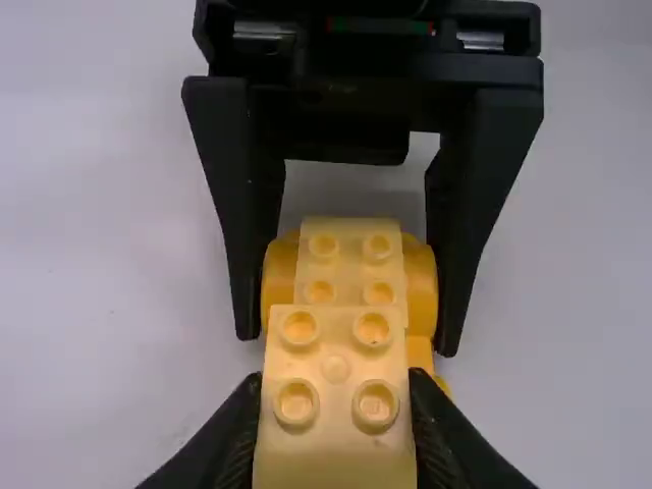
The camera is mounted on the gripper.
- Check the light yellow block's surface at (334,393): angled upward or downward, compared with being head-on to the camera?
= up
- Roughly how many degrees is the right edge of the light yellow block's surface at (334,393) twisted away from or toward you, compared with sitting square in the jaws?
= away by 1 degree
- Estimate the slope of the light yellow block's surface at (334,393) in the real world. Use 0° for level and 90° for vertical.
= 1 degree
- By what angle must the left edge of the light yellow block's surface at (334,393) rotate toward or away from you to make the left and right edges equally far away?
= turn it away from me by 1 degree
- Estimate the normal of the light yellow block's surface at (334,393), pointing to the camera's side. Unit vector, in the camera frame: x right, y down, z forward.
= x=0.00, y=-0.58, z=-0.82
